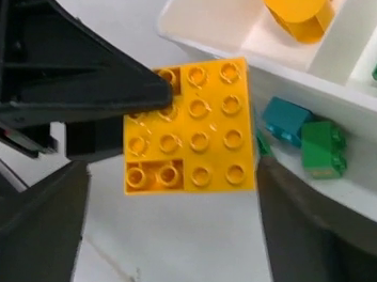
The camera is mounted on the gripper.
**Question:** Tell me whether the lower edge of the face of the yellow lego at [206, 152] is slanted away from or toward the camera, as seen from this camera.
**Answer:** toward the camera

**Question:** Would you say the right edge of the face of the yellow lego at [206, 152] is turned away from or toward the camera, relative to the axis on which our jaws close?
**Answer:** toward the camera

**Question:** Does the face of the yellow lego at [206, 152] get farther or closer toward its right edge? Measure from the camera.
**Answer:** closer

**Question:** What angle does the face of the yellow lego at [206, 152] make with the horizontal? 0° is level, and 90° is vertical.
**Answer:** 18°

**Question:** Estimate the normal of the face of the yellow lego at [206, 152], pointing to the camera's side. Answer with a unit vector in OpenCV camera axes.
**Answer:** (-0.29, -0.20, -0.94)

